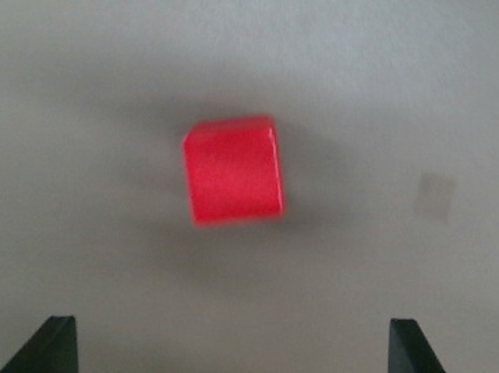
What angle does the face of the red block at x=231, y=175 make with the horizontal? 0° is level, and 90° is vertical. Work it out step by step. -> Normal (right, down, forward): (-0.06, 0.23, -0.97)
Up: (-0.03, 0.26, -0.96)
Result: 3 degrees.
